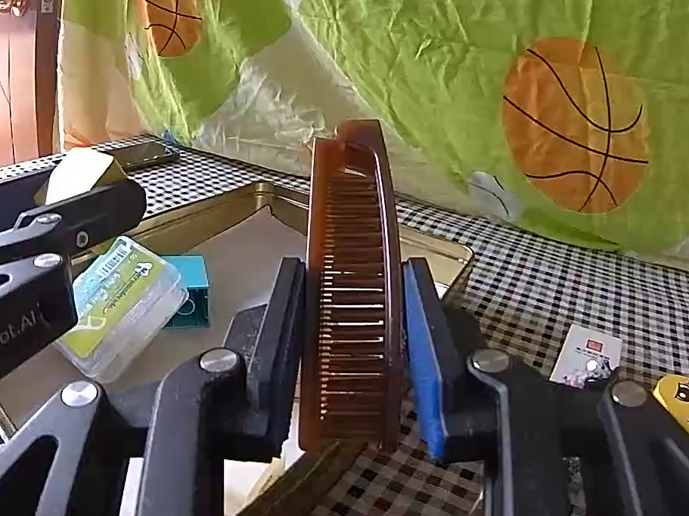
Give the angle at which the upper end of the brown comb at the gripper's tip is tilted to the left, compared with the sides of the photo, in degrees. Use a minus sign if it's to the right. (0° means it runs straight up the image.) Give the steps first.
Ends: upper [349, 120]; lower [354, 452]
Result: 1
